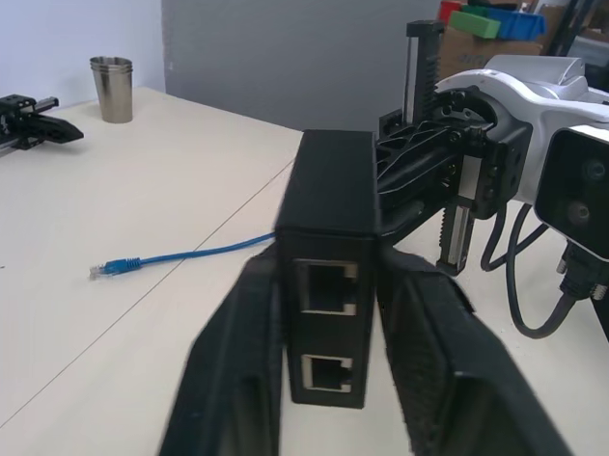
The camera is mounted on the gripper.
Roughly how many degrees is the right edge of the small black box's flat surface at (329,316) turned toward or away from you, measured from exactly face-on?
2 degrees toward
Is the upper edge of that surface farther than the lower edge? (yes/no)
No
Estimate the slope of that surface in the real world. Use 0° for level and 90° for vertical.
86 degrees
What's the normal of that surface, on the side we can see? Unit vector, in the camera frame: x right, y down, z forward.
x=-0.08, y=0.48, z=-0.87
